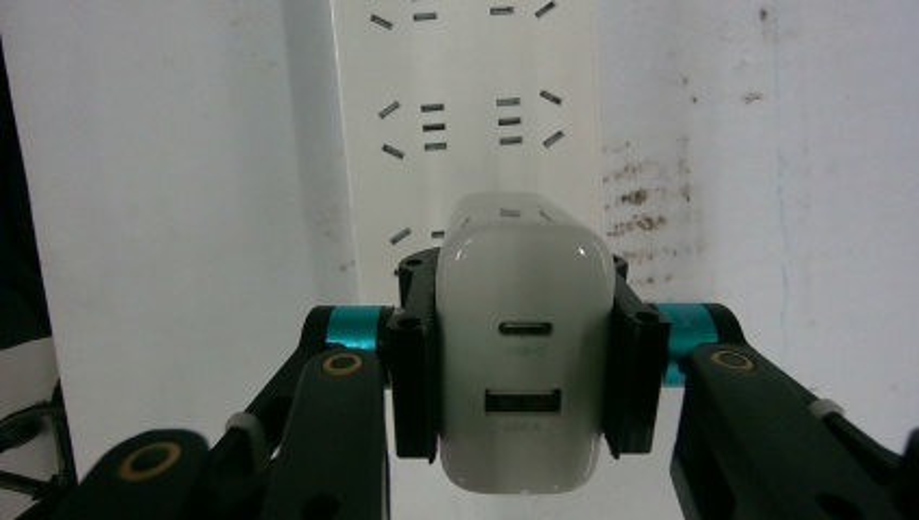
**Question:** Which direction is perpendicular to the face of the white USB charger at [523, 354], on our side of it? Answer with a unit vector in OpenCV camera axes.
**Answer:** [0.01, 0.22, -0.98]

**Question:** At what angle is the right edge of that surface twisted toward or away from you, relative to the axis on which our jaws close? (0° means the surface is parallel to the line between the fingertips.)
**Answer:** 0°

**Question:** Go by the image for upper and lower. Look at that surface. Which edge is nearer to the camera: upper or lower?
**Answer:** the upper edge

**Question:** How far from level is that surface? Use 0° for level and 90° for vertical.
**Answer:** 7°

